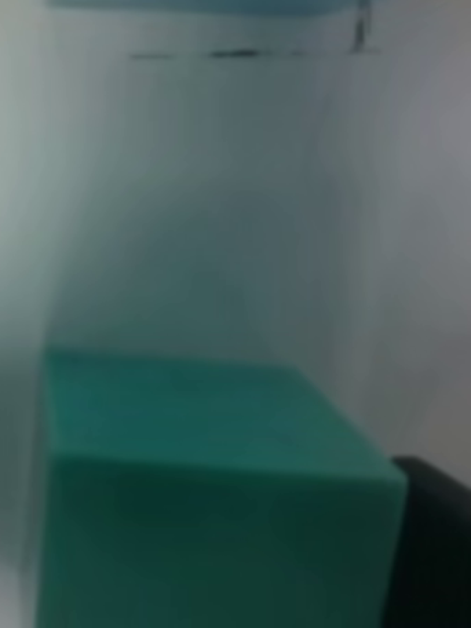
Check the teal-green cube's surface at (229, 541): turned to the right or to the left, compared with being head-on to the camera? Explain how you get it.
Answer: Normal (right, down, forward): x=0.23, y=0.25, z=-0.94
Result: right
